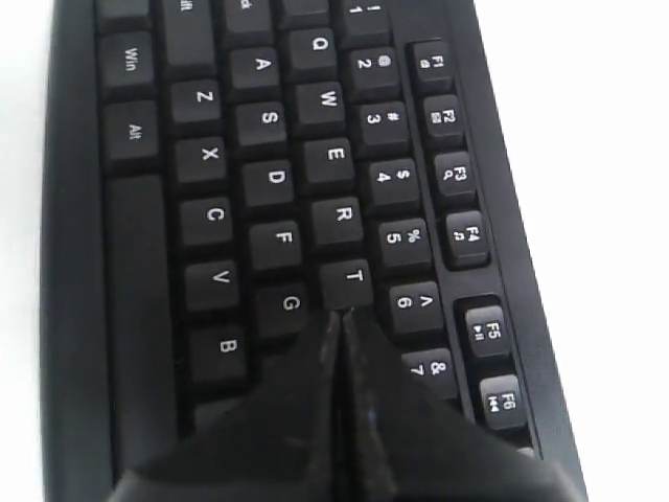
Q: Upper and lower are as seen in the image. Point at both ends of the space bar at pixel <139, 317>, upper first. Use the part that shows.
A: <130, 177> and <147, 468>
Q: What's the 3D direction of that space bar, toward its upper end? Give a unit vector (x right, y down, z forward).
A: x=-0.15, y=-0.97, z=0.18
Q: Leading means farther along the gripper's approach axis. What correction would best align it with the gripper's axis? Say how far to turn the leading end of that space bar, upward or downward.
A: Turn it 57 degrees down
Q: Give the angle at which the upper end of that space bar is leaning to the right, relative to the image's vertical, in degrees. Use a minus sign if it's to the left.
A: -3
